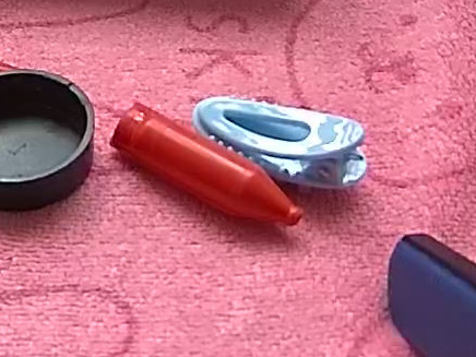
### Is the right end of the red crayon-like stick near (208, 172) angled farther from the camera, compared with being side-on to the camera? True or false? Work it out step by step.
Ends: right (298, 223); left (119, 121)
Axis, left to right (right, down, forward): x=0.84, y=0.47, z=-0.27
Result: False.

